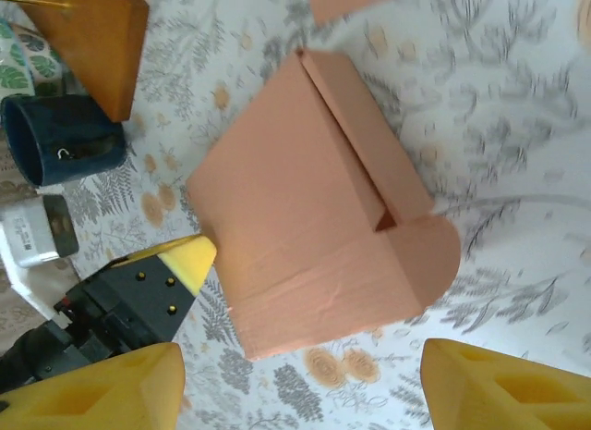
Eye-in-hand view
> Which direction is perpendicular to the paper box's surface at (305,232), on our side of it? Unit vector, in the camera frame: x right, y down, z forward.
(-0.72, 0.11, -0.69)
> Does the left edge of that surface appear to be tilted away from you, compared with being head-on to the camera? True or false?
true
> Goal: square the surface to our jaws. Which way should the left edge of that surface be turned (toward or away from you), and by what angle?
turn it 46° toward me
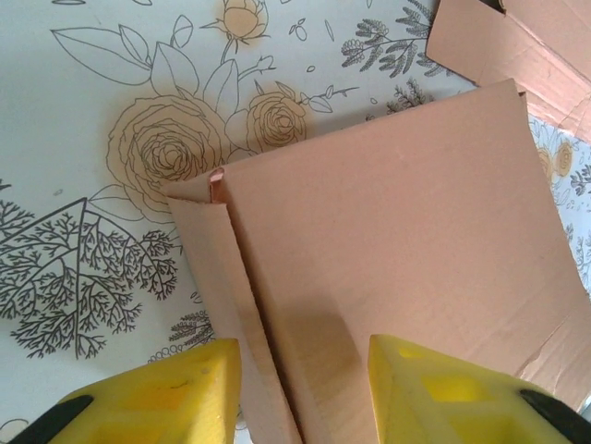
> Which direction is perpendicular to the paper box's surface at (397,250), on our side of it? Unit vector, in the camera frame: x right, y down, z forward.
(0.50, -0.11, -0.86)
